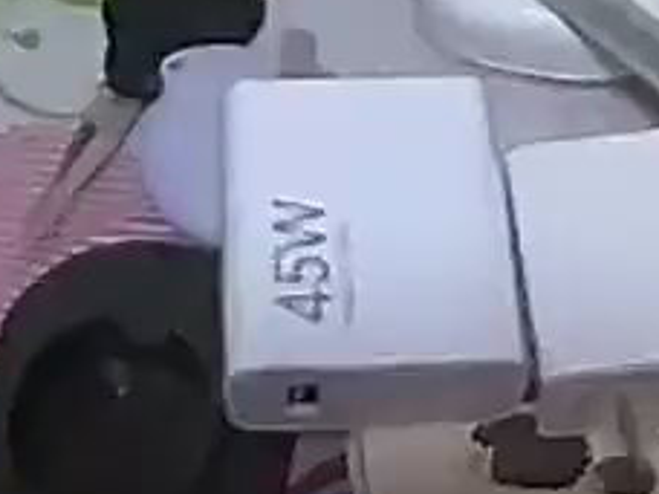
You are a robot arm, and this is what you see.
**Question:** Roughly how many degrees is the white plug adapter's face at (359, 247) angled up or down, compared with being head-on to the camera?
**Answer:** up by 28 deg

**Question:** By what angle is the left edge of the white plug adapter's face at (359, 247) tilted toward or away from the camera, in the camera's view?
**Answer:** toward by 2 deg

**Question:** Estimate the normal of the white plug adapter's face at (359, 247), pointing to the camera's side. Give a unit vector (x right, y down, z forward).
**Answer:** (0.01, -0.47, -0.88)

